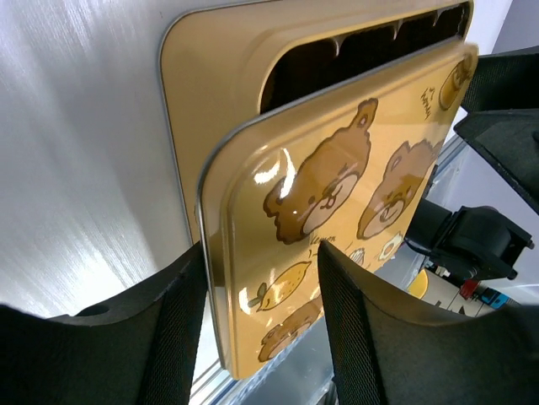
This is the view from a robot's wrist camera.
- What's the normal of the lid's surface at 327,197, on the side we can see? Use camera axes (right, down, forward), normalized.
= (0.66, 0.49, -0.57)
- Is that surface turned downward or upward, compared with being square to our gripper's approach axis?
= Upward
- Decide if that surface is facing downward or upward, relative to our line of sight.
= Downward
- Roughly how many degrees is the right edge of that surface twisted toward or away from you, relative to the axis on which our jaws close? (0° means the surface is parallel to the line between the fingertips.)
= 41 degrees away from me
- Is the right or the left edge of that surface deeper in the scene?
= The right edge
